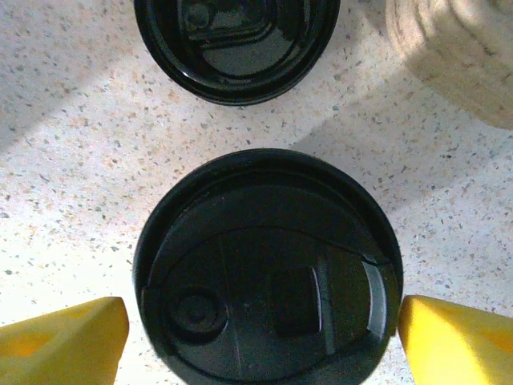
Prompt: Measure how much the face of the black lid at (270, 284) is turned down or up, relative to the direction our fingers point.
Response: 17 degrees up

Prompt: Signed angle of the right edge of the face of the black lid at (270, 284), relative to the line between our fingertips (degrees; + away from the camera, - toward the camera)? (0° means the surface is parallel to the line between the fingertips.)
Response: 0

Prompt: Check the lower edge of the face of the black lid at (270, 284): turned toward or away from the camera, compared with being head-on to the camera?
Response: away from the camera

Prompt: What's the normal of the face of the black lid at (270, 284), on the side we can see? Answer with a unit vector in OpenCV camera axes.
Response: (-0.02, 0.15, -0.99)

